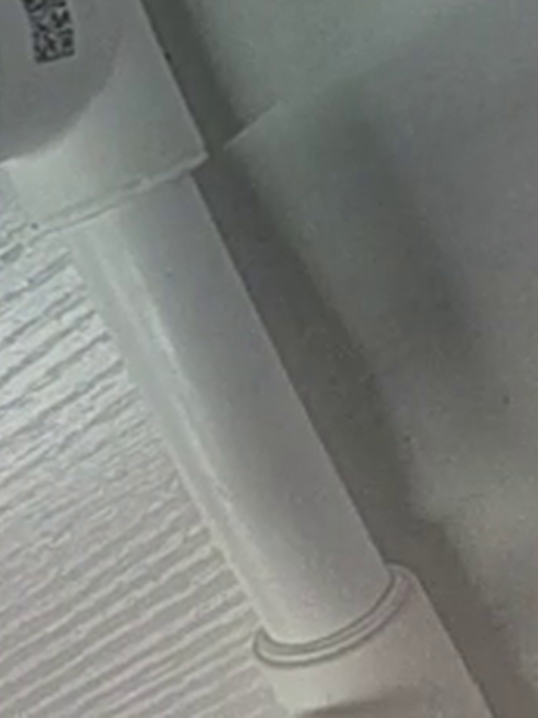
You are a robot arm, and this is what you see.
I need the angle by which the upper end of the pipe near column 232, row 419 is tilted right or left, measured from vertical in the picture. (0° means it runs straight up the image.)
27 degrees left.
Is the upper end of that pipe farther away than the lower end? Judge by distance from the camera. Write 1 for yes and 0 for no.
0
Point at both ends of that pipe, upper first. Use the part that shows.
column 126, row 204 and column 346, row 629
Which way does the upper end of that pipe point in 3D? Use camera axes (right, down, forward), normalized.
(-0.43, -0.88, -0.19)
